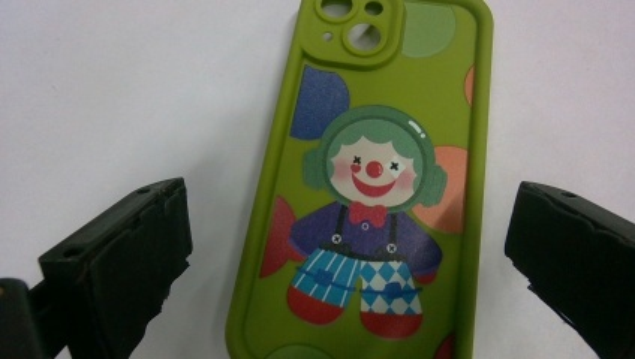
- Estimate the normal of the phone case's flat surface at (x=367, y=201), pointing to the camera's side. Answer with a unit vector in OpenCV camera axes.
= [-0.05, -0.24, -0.97]
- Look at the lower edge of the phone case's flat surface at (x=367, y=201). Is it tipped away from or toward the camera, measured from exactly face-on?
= Toward.
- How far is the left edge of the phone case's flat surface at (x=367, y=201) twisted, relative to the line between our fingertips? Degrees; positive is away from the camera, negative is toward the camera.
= 3
